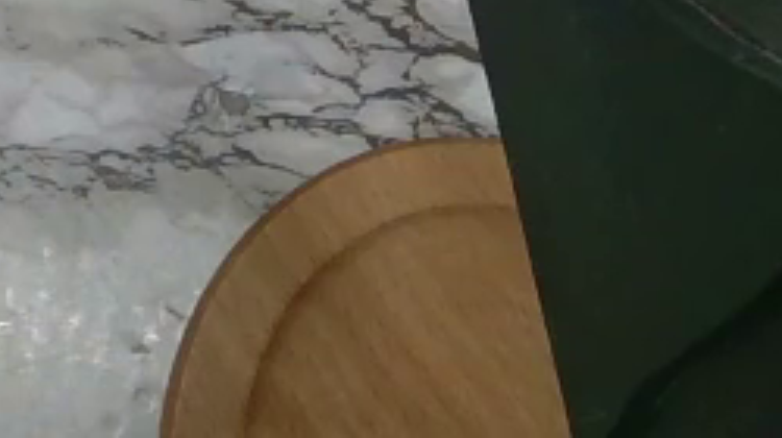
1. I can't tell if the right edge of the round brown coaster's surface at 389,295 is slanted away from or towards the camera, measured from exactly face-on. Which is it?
Away.
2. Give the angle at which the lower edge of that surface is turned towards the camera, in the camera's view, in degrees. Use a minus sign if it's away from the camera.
3
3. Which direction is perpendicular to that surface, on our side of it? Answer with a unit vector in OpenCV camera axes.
x=0.18, y=-0.10, z=-0.98
